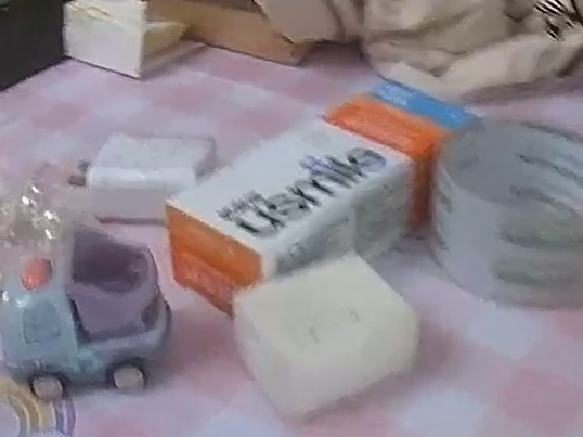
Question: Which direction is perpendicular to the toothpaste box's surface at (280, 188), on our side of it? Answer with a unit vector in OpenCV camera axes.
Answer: x=-0.01, y=-0.82, z=-0.57

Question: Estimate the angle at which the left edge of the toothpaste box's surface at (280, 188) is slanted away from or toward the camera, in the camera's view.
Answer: 1 deg away from the camera

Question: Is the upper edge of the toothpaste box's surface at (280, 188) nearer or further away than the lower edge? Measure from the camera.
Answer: further away

